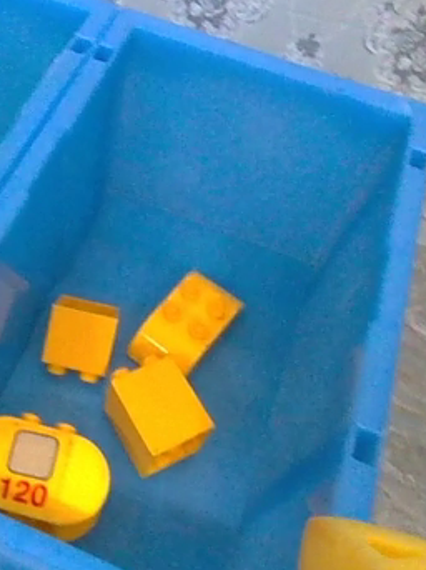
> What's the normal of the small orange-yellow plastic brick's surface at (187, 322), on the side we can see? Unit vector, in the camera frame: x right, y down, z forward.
(0.29, -0.54, -0.79)
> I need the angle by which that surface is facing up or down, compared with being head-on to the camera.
Up by 31°
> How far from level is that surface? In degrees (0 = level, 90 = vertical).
3°
